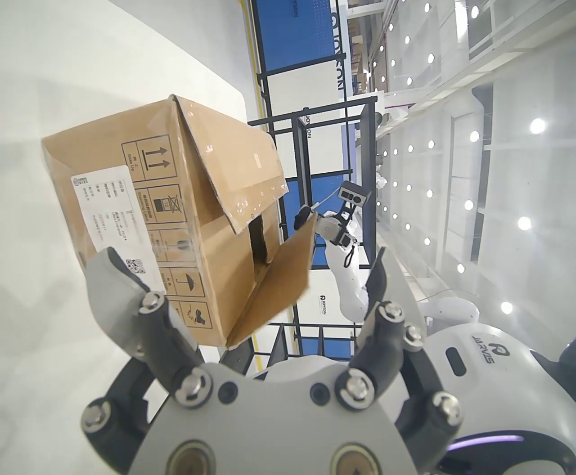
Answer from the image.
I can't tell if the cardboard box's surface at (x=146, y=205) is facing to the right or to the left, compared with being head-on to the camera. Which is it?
Left
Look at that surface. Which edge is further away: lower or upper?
Lower
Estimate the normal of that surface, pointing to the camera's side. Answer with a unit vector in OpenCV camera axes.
x=-0.12, y=0.32, z=-0.94
